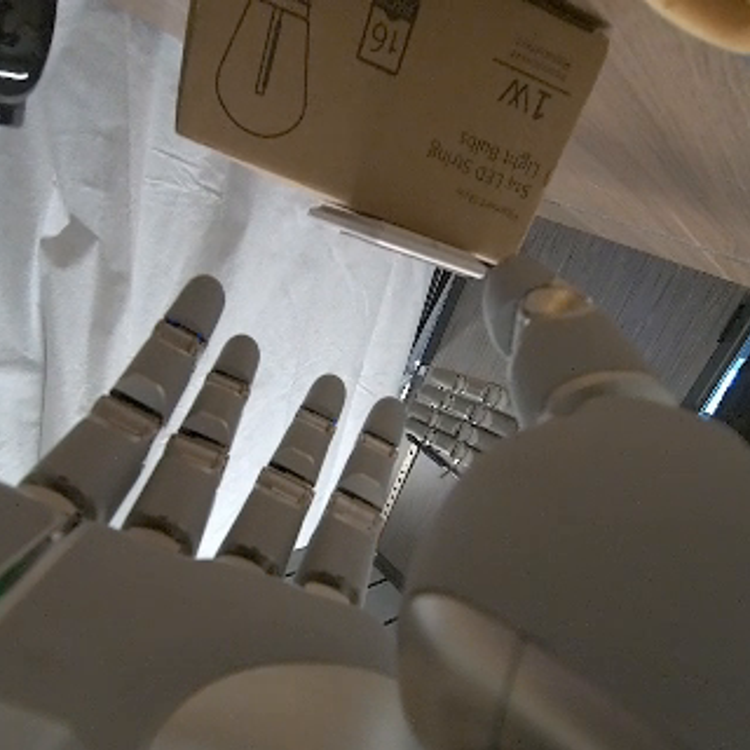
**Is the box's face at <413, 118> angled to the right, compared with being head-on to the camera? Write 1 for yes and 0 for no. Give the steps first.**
Normal (right, down, forward): x=0.14, y=0.31, z=-0.94
Result: 1

